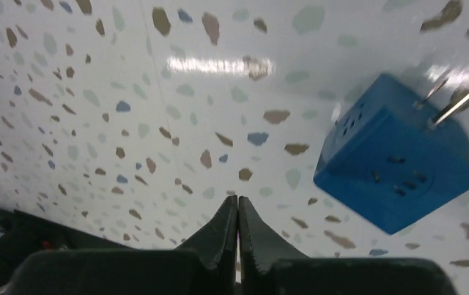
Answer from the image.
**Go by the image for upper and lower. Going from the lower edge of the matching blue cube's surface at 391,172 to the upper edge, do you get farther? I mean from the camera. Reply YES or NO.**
NO

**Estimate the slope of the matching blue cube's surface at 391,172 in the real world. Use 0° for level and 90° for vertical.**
1°

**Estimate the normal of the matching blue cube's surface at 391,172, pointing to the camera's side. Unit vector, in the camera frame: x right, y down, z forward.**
x=-0.40, y=0.51, z=-0.76

